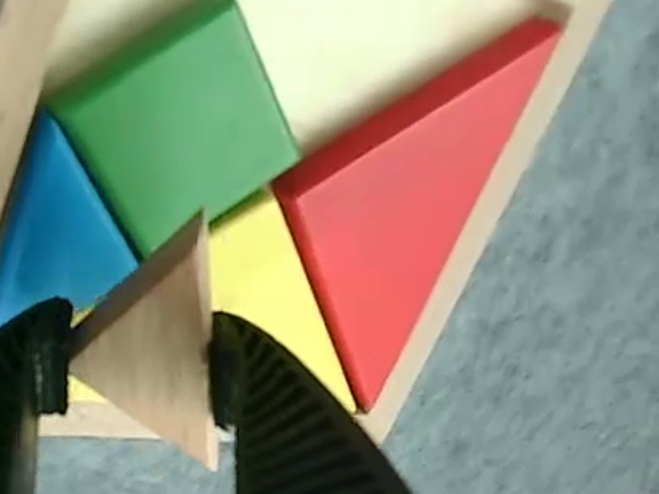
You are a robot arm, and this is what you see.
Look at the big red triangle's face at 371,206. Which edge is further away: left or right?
right
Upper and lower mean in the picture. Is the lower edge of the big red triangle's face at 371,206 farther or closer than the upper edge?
farther
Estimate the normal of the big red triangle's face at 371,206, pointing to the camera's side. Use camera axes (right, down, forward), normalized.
[0.55, 0.46, -0.70]
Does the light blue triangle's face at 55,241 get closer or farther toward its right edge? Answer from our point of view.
farther
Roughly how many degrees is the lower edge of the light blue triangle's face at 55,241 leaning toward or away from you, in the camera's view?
30° away
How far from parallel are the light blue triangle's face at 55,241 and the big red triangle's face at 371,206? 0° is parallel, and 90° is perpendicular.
2°
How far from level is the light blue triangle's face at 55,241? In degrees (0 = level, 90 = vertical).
3°
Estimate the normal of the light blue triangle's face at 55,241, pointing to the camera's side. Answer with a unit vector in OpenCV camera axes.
[0.53, 0.48, -0.70]
